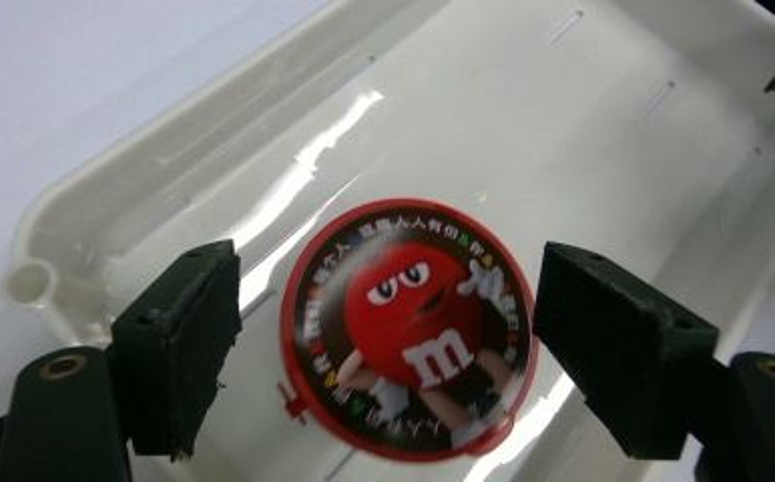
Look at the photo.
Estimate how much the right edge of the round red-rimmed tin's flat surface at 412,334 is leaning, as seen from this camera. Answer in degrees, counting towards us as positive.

-14

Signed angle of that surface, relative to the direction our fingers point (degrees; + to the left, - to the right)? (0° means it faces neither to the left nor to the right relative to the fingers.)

-8

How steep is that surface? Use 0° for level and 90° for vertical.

1 degree

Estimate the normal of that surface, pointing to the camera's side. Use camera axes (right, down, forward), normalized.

x=0.19, y=-0.29, z=-0.94

